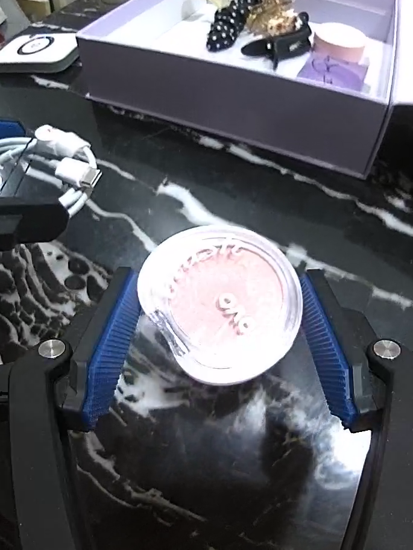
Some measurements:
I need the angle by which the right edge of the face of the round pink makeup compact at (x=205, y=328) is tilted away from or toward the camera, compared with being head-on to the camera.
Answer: toward by 4 degrees
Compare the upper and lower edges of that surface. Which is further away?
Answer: upper
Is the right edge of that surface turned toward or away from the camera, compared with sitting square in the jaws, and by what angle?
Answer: toward by 2 degrees
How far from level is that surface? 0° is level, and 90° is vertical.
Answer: 6 degrees
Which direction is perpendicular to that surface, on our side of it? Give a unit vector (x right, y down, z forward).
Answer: (-0.06, -0.37, -0.93)
